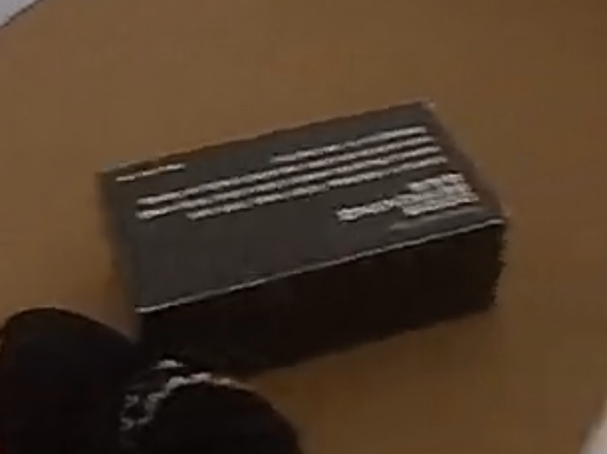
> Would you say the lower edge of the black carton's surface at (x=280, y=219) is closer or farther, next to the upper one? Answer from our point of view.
closer
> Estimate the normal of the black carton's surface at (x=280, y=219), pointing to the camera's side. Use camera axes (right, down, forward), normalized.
(-0.06, -0.74, -0.67)
